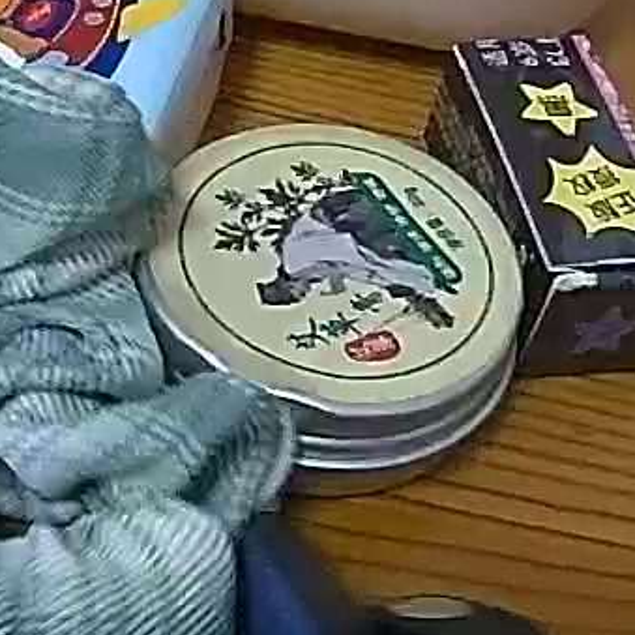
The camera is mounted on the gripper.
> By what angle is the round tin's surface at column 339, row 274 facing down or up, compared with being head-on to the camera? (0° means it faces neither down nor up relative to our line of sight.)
Up by 42°.
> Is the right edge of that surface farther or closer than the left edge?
Farther.
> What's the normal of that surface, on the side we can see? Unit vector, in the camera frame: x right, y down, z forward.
x=0.16, y=-0.64, z=-0.75
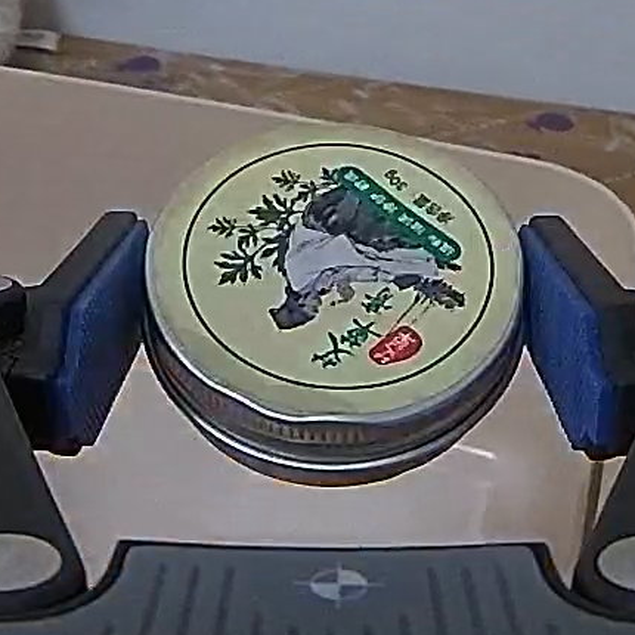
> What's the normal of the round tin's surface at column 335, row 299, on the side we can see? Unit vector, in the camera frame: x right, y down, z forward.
x=-0.02, y=-0.54, z=-0.84
